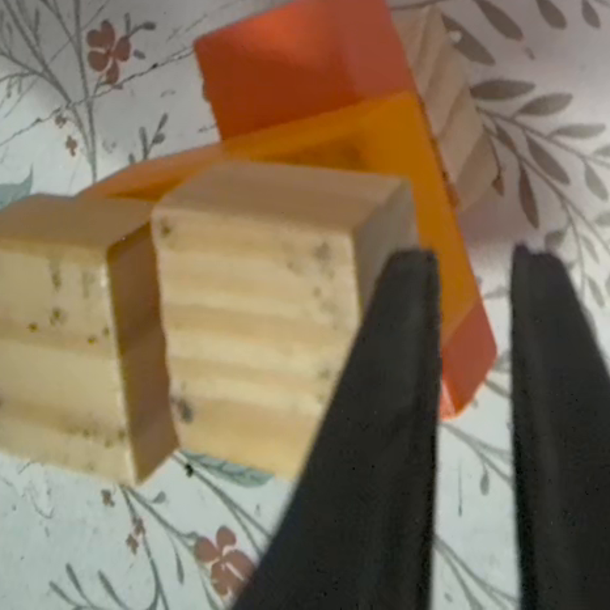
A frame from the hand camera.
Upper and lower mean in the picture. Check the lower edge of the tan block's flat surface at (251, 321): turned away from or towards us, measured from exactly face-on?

Away

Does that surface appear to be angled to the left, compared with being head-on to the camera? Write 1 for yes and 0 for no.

1

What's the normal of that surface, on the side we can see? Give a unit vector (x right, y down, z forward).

x=-0.55, y=0.46, z=-0.69

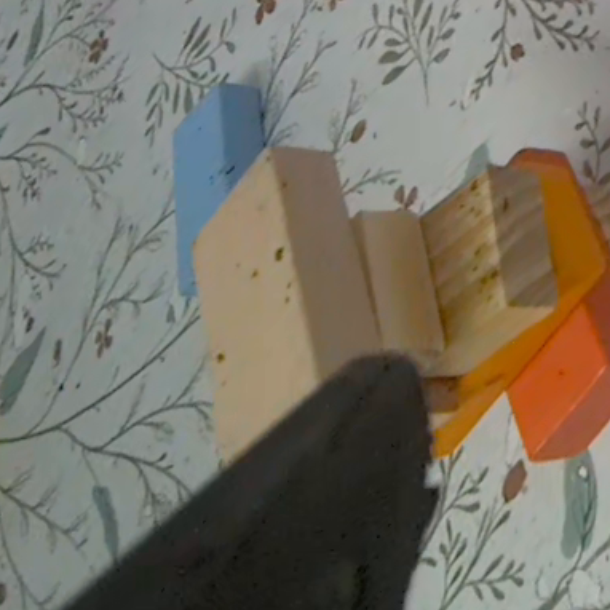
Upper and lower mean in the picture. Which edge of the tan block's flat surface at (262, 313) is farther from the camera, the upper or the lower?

Upper

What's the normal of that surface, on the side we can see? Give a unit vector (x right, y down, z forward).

x=-0.85, y=-0.09, z=-0.52

